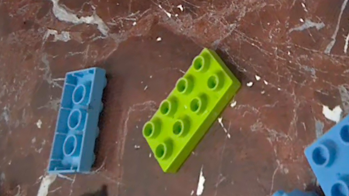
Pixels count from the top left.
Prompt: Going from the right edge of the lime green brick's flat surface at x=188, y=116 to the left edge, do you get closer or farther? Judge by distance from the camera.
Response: farther

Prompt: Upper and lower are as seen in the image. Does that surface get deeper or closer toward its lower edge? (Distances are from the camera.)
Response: closer

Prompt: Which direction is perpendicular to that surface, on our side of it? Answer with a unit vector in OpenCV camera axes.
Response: [-0.65, -0.16, -0.74]

